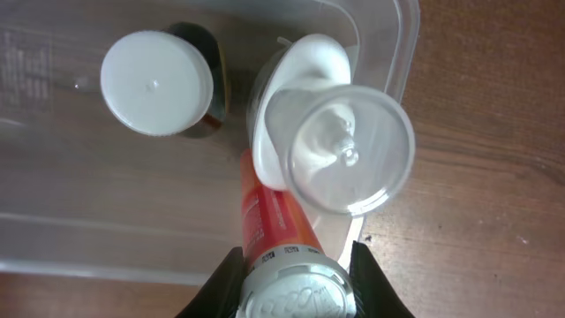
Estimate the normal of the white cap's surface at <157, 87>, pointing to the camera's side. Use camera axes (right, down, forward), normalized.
(0.11, 0.28, -0.95)
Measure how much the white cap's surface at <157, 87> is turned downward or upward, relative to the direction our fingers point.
up by 9°
